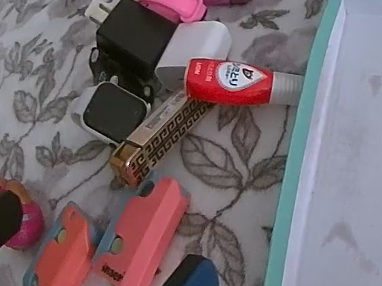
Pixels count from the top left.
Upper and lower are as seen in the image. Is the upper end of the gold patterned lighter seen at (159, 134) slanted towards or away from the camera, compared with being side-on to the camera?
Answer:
away
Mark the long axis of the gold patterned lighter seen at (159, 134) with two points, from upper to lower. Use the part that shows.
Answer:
(202, 92) and (117, 177)
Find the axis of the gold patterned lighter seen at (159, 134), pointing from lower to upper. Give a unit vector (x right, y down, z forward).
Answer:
[0.61, -0.63, 0.48]
